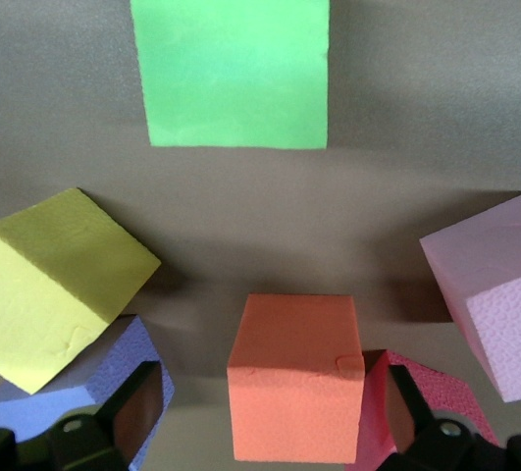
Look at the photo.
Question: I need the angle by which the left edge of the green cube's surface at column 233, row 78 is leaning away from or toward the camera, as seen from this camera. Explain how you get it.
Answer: Normal (right, down, forward): x=-0.10, y=0.39, z=-0.91
Result: 9 deg away from the camera.

